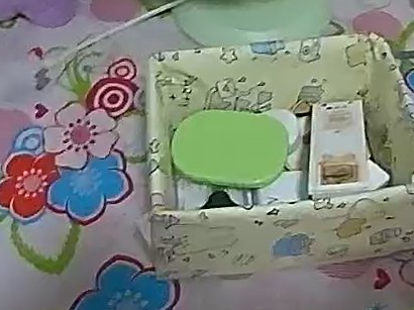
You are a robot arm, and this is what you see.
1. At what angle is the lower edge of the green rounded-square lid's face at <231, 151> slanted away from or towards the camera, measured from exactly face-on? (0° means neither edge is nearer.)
Towards by 37°
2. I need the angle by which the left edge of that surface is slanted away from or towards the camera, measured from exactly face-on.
0°
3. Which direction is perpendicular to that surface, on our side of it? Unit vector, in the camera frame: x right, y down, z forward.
(-0.03, -0.60, -0.80)
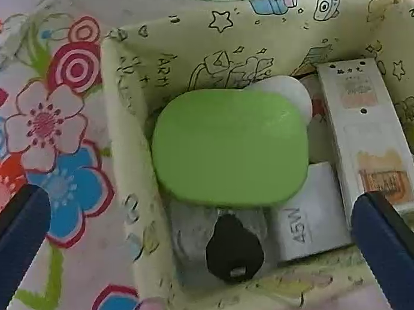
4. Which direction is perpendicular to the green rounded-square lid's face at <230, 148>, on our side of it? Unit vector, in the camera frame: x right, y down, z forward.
(0.01, -0.29, -0.96)
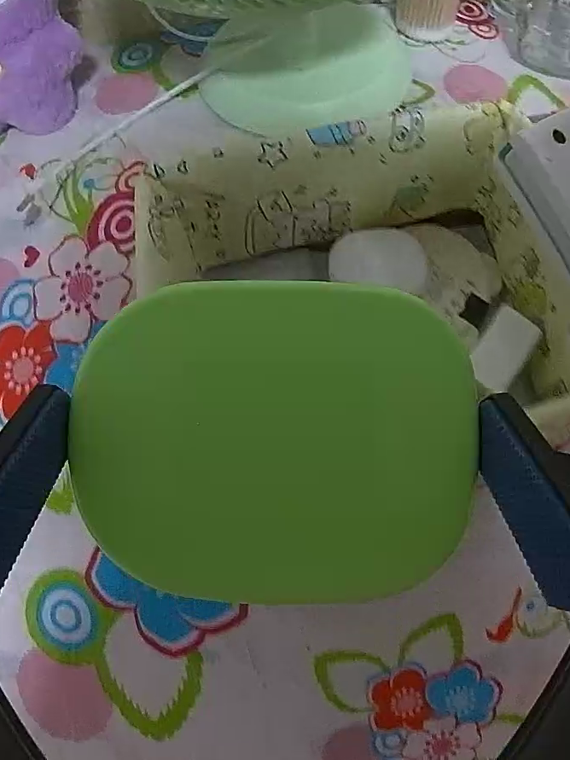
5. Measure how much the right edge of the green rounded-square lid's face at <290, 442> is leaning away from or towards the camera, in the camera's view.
Away by 1°
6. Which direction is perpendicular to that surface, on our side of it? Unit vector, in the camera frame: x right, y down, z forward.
(0.01, -0.06, -1.00)
